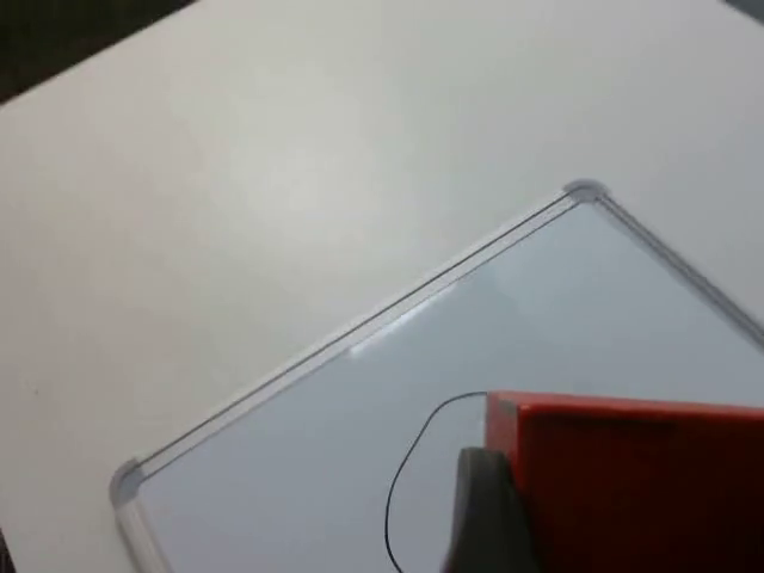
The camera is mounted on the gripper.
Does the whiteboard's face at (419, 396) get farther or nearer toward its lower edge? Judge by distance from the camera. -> Nearer
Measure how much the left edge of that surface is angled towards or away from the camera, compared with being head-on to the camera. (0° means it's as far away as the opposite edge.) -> 7° away from the camera
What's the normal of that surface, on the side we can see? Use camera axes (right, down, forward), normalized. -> [-0.15, -0.54, -0.83]
